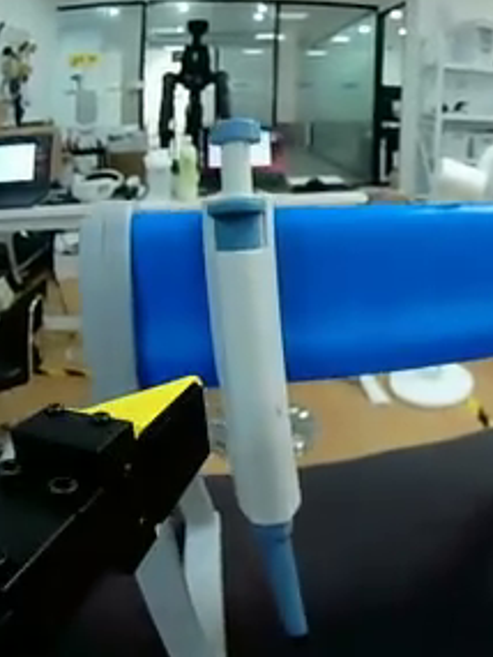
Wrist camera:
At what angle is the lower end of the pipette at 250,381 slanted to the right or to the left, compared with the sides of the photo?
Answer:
7° to the right
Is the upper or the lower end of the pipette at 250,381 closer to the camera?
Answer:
the upper end
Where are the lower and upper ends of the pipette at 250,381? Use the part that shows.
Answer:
297,635 and 233,118
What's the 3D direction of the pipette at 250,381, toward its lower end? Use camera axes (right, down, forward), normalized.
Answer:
(0.08, 0.97, 0.24)
